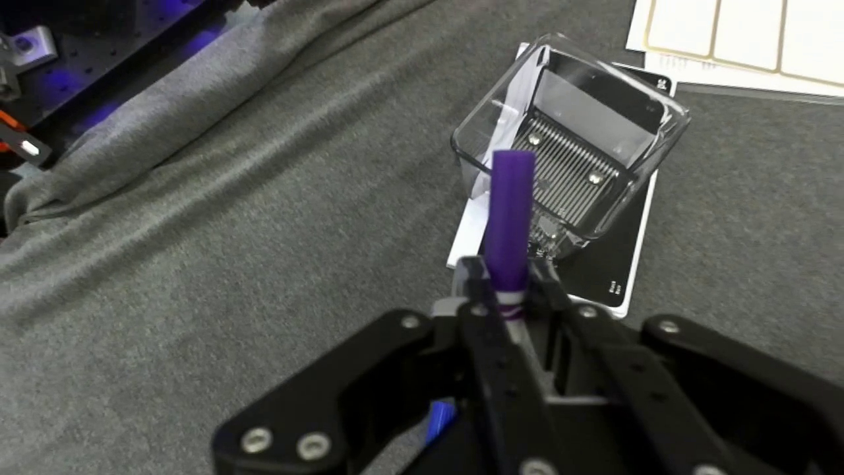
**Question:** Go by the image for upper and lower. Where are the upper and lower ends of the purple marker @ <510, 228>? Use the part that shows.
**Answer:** <515, 150> and <506, 306>

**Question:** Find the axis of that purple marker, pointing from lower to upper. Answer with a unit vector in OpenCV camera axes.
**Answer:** (0.02, -0.98, -0.18)

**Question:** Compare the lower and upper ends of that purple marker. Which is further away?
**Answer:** lower

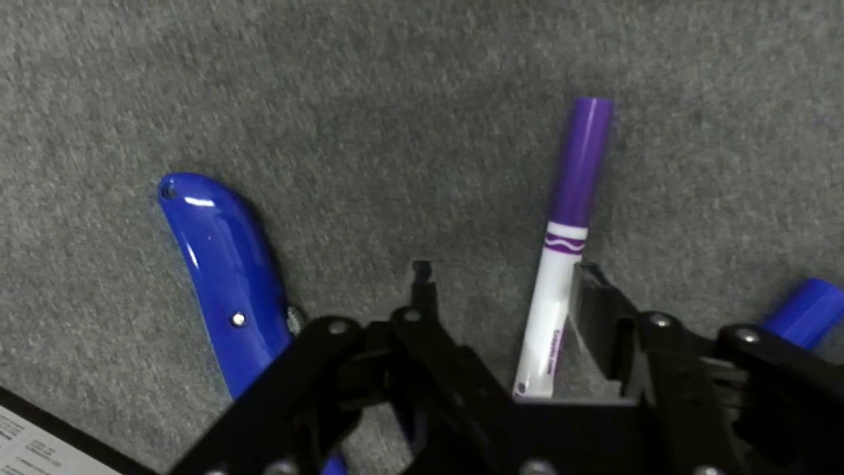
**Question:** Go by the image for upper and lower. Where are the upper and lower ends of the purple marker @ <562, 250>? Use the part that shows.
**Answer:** <596, 98> and <529, 398>

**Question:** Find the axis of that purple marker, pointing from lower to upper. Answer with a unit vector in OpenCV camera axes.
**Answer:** (0.16, -0.97, -0.19)

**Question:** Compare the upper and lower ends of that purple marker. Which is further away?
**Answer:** lower

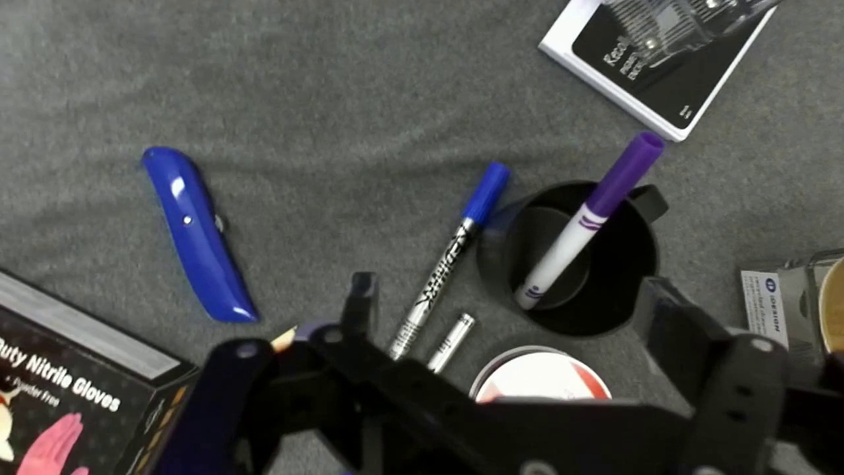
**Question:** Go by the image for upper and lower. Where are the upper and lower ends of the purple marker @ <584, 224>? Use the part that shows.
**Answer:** <656, 135> and <519, 306>

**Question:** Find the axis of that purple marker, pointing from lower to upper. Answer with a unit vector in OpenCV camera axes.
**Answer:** (0.31, -0.66, -0.69)

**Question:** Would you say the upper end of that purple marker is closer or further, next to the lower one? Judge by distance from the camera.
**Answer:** closer

